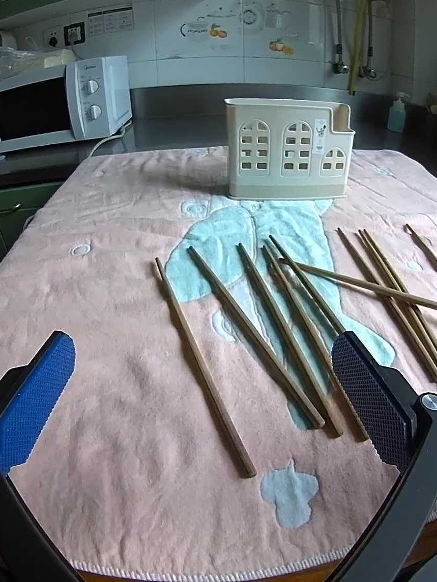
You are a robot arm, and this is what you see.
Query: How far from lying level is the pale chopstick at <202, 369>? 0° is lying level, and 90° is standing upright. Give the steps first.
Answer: Ends: upper <155, 258>; lower <253, 476>
Axis, lower to upper (right, down, forward): [-0.37, -0.63, 0.68]
Up: [0.00, -0.74, -0.67]
Result: 0°
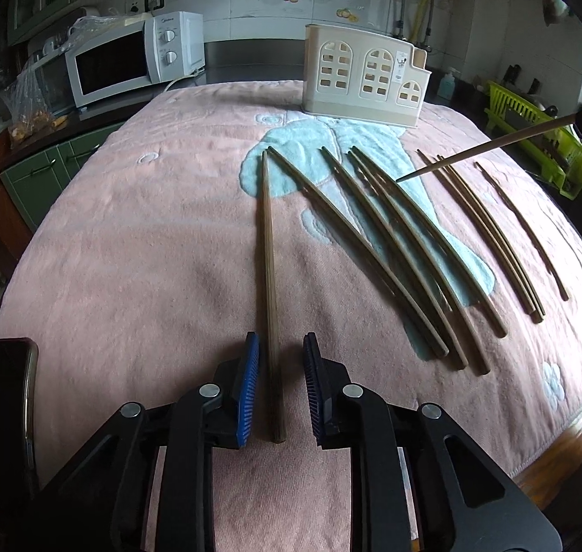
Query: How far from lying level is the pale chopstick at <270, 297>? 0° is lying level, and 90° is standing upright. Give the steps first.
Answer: Ends: upper <264, 150>; lower <279, 443>
Axis, lower to upper (right, down, forward): [-0.08, -0.81, 0.57]
Up: [0.07, -0.59, -0.81]
Result: 1°
